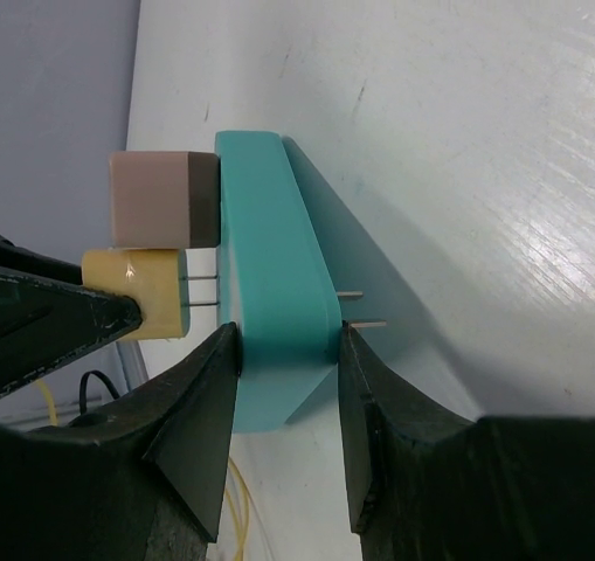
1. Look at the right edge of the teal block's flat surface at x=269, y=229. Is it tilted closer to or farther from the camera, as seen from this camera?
Farther from the camera
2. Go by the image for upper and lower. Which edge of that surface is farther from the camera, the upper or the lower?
The upper edge
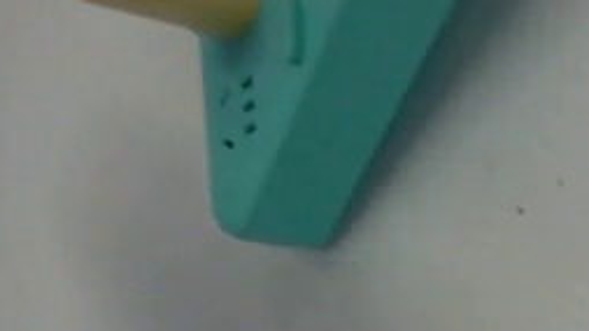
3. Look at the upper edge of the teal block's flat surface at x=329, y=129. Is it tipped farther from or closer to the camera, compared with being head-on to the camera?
Closer to the camera
